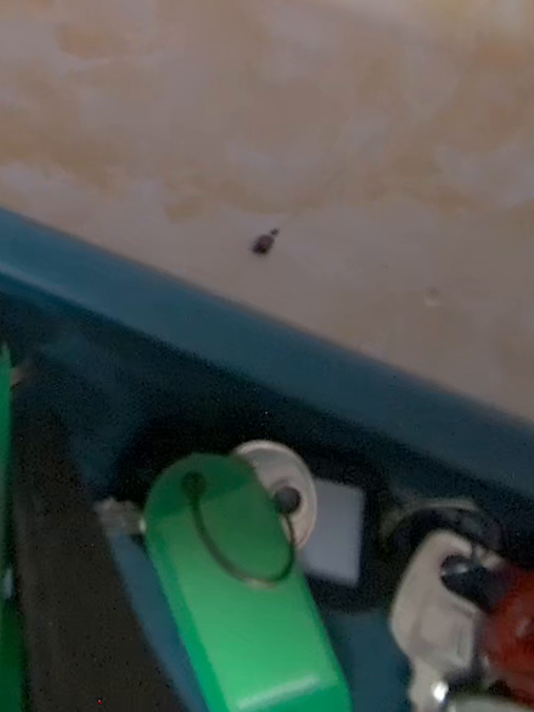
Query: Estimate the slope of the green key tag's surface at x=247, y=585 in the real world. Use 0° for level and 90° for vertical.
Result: 4°
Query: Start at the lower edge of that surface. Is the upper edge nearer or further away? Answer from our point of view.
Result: nearer
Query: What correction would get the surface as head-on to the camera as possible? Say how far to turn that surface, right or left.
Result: turn it left by 16°
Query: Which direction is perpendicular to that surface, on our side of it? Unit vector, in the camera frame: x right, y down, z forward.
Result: x=0.31, y=0.08, z=-0.95
